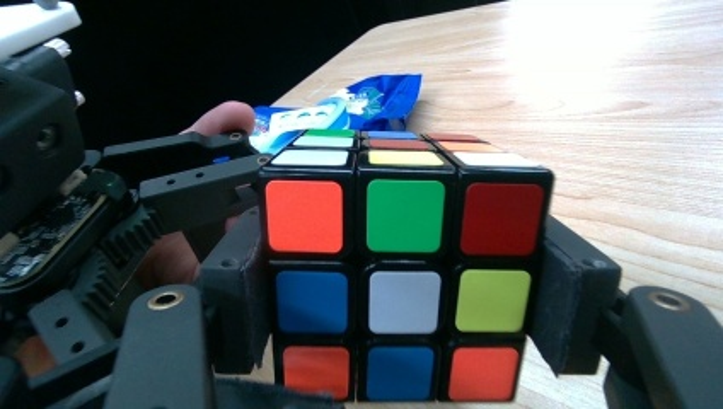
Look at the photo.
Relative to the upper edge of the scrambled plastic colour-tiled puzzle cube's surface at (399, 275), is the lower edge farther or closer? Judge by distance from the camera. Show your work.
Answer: Normal (right, down, forward): [0.04, 0.26, -0.96]
Result: Farther
